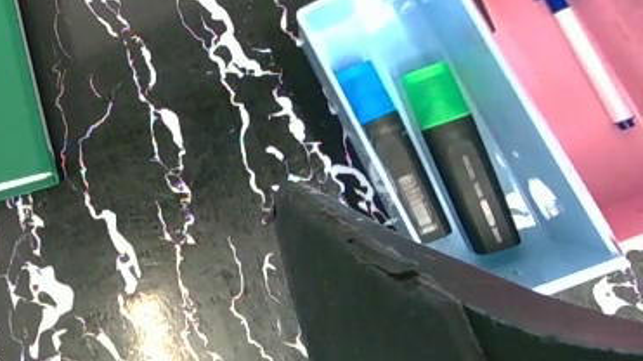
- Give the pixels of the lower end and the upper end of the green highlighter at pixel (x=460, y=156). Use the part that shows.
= (x=500, y=250) and (x=422, y=68)
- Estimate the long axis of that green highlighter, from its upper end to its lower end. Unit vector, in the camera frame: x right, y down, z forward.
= x=0.35, y=0.93, z=0.12
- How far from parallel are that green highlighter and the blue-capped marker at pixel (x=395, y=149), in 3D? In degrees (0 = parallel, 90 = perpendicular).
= 4 degrees
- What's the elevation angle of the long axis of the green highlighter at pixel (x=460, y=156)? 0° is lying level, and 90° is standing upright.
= 7 degrees
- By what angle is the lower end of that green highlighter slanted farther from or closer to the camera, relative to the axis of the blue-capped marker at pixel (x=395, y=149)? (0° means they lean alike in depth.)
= 2 degrees closer
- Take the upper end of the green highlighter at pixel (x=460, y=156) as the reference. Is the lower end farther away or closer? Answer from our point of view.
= Farther away
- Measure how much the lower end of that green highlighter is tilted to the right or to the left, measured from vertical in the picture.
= 23 degrees right
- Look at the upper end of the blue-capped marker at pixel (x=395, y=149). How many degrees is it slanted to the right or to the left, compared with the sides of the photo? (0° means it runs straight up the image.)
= 26 degrees left
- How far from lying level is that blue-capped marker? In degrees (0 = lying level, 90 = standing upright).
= 8 degrees
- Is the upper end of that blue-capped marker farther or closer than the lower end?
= Closer
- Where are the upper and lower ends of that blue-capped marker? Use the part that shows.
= (x=353, y=64) and (x=438, y=238)
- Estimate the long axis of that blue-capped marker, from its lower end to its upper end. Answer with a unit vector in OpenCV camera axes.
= x=-0.41, y=-0.90, z=-0.14
